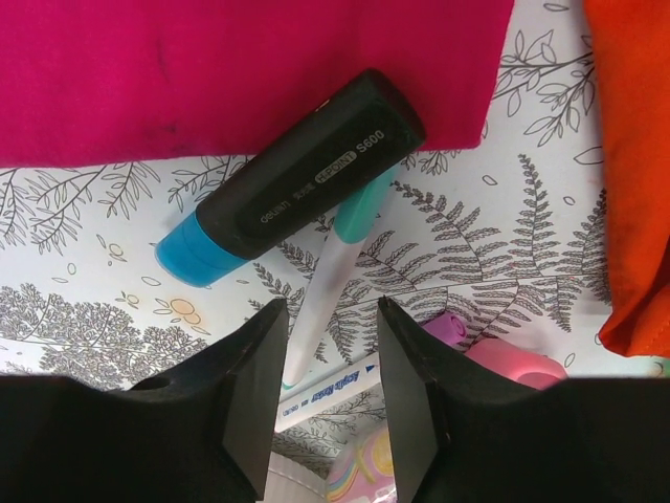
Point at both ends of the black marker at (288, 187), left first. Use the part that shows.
(172, 277) and (405, 97)

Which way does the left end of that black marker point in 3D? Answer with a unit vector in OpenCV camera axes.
(-0.72, 0.42, 0.54)

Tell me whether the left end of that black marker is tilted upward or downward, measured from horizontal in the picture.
down

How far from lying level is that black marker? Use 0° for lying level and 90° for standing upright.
4°

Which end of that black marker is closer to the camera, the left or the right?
the right end

